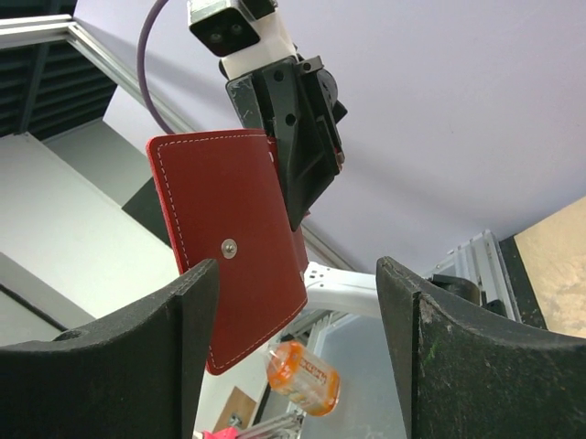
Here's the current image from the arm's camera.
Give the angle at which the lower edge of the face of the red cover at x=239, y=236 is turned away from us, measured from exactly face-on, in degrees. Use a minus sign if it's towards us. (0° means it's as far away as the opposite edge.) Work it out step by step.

Normal (right, down, forward): (0.81, -0.12, -0.58)
Result: -8

